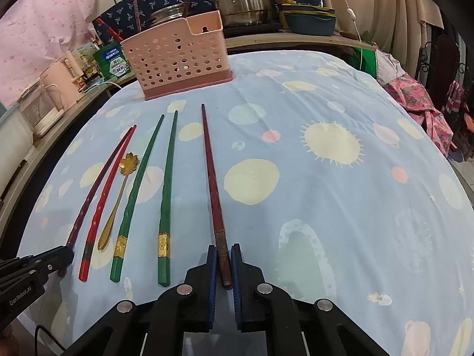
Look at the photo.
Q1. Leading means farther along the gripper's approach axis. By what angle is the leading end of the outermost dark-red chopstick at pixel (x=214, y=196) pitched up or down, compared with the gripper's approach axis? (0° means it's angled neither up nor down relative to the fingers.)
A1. 38 degrees up

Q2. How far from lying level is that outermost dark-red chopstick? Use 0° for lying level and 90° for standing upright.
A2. 1 degree

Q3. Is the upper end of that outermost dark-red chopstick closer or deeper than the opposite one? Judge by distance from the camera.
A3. Deeper

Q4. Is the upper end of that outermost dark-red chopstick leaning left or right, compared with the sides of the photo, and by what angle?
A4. 8 degrees left

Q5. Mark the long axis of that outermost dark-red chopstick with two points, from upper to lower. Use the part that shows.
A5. (x=202, y=103) and (x=228, y=289)

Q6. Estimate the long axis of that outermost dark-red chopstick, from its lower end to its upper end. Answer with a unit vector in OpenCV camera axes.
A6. (-0.18, -0.71, 0.68)

